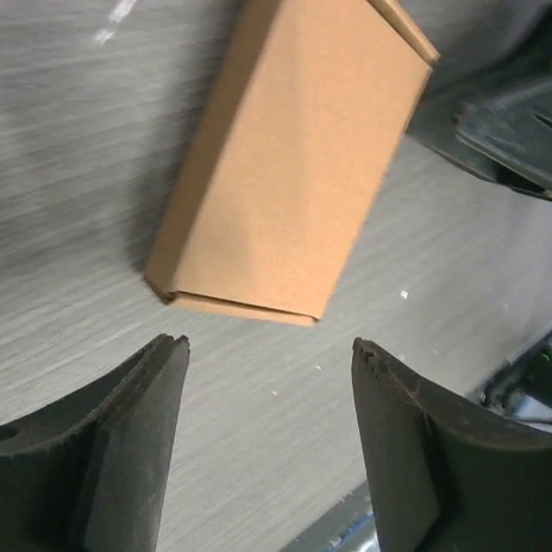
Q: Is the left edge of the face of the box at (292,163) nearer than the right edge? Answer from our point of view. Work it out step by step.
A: Normal (right, down, forward): x=0.58, y=0.38, z=-0.72
Result: yep
